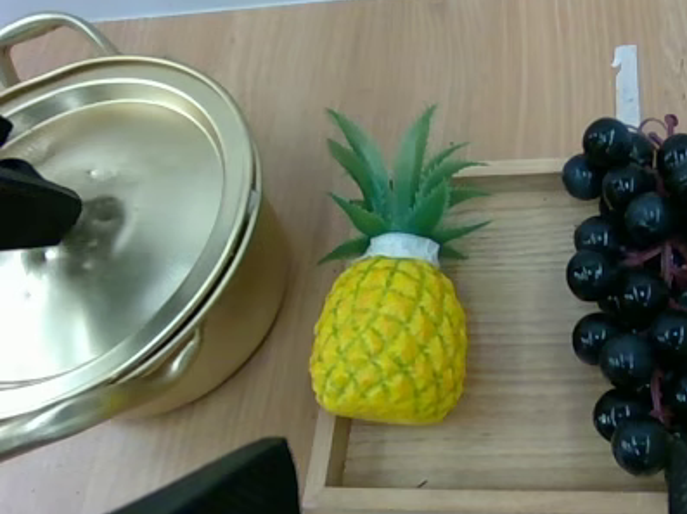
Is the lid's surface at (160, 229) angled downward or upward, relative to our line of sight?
Up.
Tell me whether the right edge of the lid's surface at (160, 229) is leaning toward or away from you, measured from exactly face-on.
Toward.
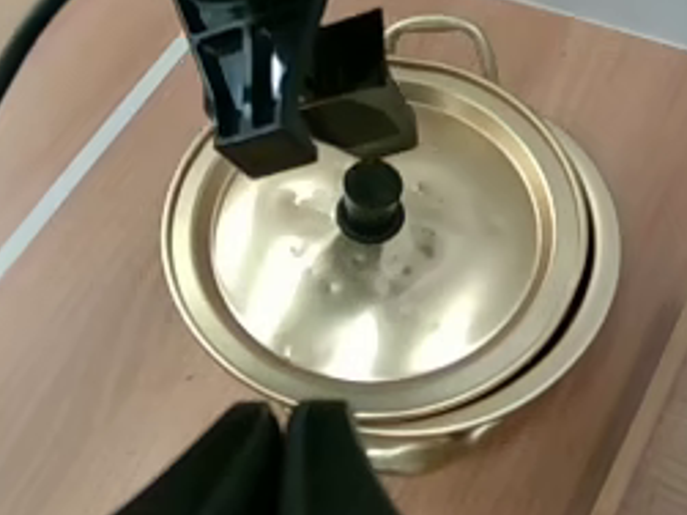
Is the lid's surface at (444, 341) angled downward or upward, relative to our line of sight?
Up.
